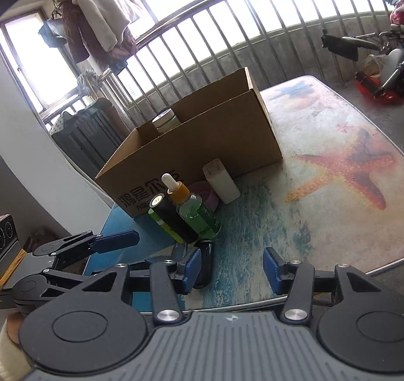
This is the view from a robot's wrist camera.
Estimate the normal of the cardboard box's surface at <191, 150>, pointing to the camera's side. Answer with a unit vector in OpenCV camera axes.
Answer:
(-0.11, 0.66, -0.75)
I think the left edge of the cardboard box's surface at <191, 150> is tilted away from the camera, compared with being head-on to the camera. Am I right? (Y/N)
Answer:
Y
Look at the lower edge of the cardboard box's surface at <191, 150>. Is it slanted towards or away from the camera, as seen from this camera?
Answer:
away from the camera
